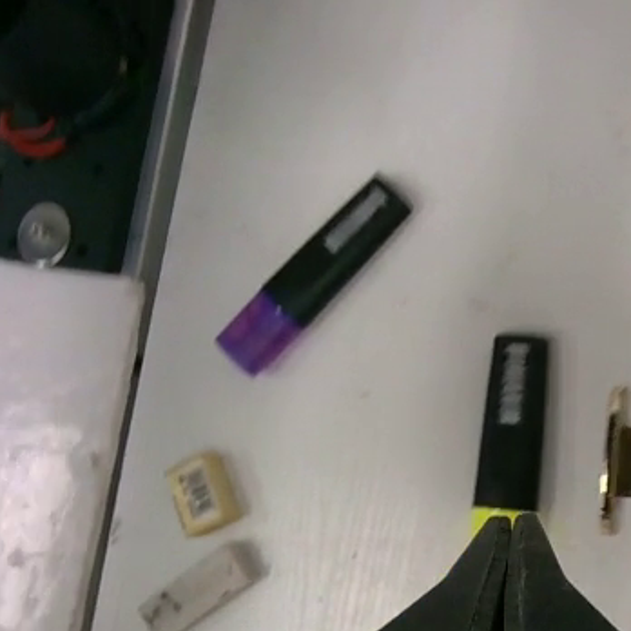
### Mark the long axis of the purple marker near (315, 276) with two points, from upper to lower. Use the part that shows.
(396, 191) and (233, 362)

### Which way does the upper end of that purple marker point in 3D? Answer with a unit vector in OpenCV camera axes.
x=0.67, y=-0.73, z=-0.13

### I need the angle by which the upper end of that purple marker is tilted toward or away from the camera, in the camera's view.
Toward by 5°.

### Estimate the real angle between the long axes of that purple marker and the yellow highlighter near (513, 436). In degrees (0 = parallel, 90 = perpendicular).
39°.

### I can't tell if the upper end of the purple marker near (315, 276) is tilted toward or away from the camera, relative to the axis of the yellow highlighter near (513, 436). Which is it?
Toward.

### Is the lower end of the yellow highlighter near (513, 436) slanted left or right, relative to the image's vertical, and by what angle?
Left by 6°.

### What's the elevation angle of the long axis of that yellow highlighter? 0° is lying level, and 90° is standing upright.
3°.

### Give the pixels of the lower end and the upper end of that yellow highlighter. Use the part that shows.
(501, 537) and (524, 335)

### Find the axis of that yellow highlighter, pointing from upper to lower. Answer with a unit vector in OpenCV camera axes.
x=-0.16, y=0.96, z=-0.22

